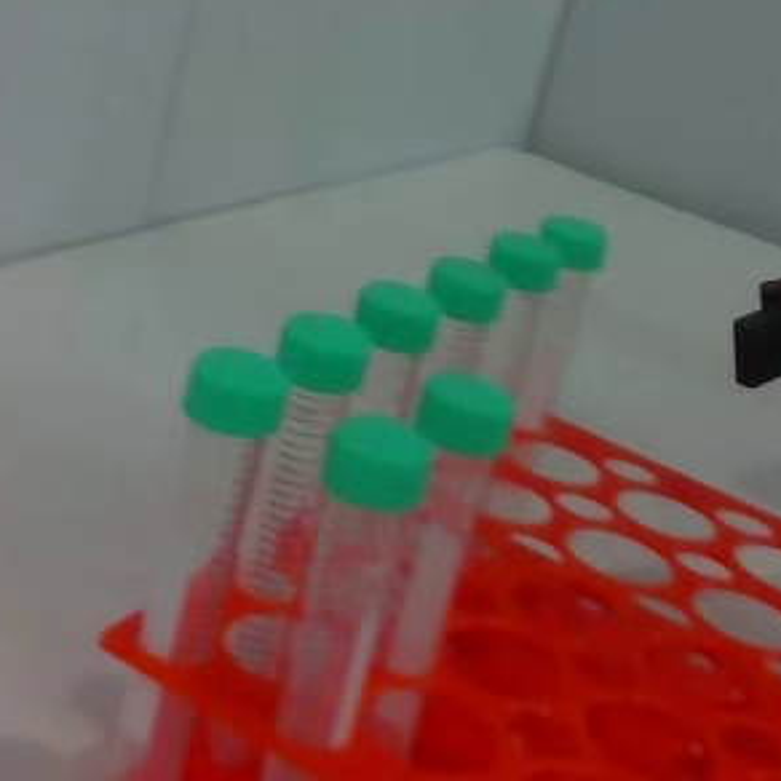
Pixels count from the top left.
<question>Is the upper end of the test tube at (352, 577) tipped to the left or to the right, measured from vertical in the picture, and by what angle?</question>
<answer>Right by 14°</answer>
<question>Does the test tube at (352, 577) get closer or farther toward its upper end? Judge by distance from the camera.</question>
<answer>Closer</answer>
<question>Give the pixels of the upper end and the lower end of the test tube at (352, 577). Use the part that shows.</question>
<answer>(390, 418) and (312, 745)</answer>
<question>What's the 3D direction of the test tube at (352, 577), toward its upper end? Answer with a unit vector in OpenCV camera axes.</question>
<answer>[0.21, -0.87, -0.44]</answer>
